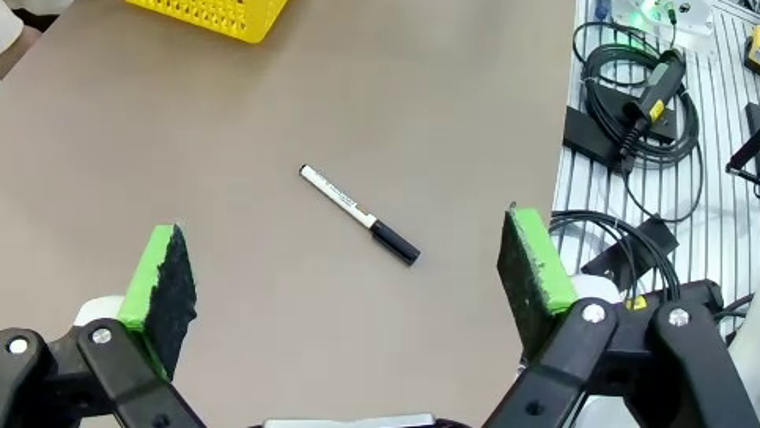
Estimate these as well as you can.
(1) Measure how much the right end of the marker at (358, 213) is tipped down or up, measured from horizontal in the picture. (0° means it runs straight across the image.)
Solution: down by 39°
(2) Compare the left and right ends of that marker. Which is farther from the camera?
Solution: left
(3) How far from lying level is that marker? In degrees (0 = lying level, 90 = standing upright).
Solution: 2°
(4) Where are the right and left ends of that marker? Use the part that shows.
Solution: (416, 259) and (301, 167)
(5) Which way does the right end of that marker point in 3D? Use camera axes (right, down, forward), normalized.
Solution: [0.76, 0.61, -0.20]
